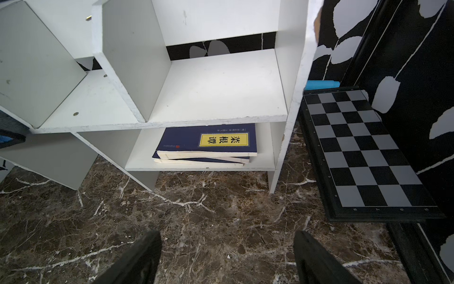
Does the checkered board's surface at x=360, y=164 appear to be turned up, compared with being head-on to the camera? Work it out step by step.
Normal (right, down, forward): x=-0.13, y=-0.59, z=-0.80
Result: yes
